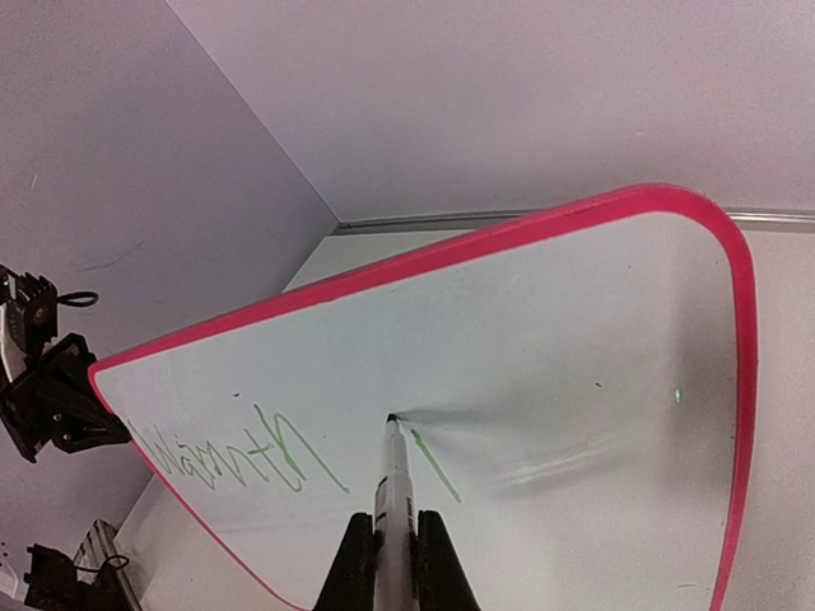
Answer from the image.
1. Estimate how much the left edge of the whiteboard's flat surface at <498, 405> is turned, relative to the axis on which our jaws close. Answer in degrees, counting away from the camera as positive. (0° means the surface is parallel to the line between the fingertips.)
21
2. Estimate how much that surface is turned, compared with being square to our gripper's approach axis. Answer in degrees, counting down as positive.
4
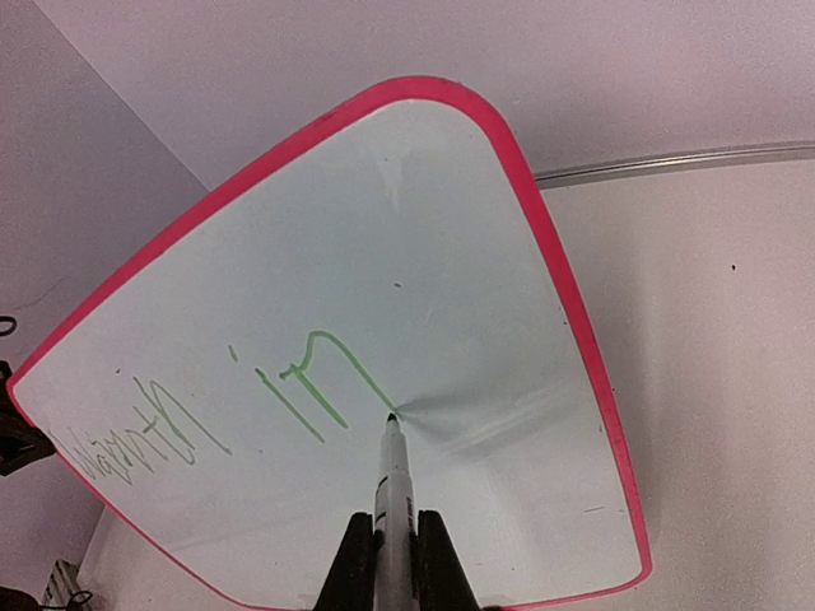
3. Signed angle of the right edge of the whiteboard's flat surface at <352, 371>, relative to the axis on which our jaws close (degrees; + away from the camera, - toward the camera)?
-10
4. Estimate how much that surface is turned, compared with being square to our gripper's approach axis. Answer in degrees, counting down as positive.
3
